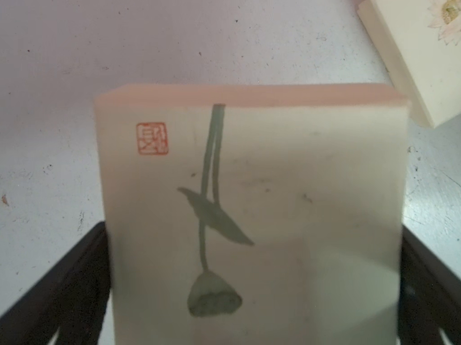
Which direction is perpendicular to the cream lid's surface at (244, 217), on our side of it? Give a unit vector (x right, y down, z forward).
[-0.12, 0.43, -0.90]
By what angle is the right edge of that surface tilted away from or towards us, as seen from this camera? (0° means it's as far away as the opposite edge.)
Towards by 5 deg.
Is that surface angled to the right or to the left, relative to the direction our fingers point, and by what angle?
Left by 4 deg.
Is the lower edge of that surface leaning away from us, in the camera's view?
Yep.
